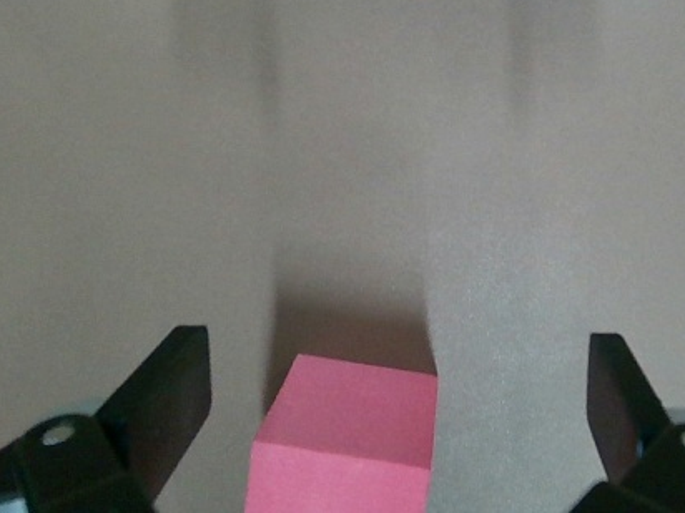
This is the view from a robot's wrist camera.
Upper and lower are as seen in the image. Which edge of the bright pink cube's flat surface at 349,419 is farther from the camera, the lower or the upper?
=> Upper
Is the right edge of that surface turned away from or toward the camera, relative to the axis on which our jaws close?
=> Away
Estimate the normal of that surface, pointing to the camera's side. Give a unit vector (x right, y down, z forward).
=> [0.11, -0.92, -0.37]
